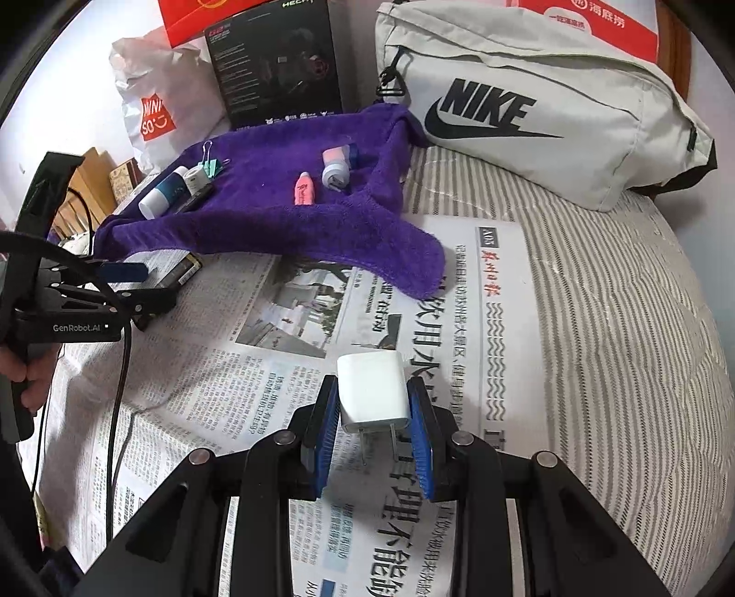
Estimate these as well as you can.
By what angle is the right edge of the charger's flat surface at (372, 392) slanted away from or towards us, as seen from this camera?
4° towards
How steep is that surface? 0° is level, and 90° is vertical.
3°
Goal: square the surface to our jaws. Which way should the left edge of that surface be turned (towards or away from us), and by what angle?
turn it 4° towards us
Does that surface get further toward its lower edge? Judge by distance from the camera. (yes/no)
no
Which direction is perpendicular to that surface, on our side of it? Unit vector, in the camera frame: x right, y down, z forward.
(-0.08, -0.57, -0.82)
